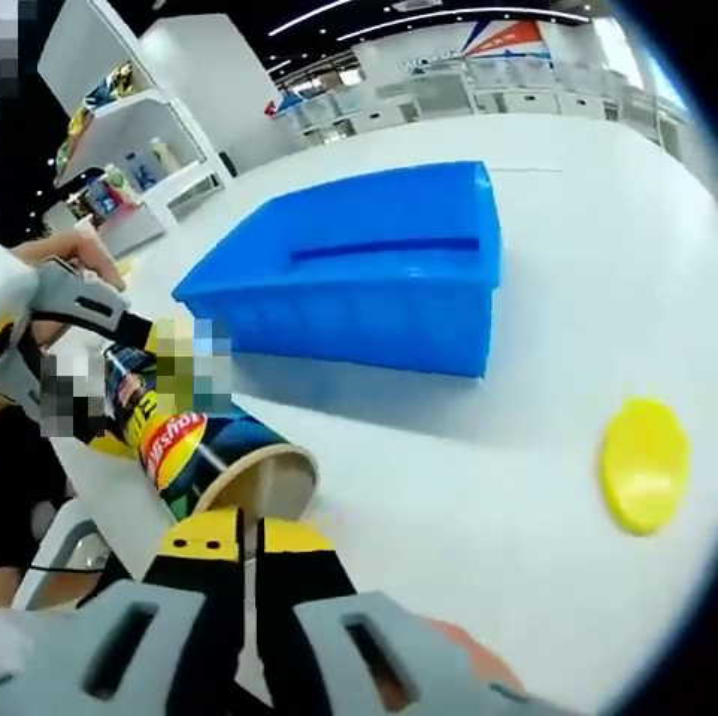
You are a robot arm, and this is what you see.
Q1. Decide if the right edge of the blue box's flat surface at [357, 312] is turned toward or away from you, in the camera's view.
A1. Toward.

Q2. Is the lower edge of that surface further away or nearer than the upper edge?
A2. Further away.

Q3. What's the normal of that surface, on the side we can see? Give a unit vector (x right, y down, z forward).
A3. [-0.32, 0.80, -0.51]

